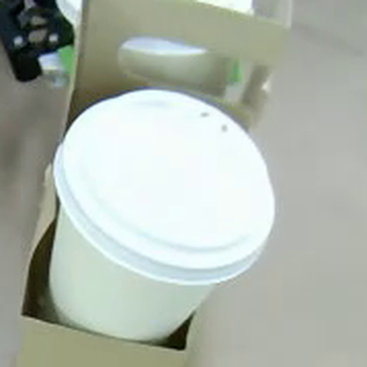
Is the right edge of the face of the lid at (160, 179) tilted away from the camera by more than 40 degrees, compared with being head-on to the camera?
no
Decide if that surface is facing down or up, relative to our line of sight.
up
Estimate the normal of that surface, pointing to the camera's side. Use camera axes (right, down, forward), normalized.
[0.27, -0.58, -0.77]
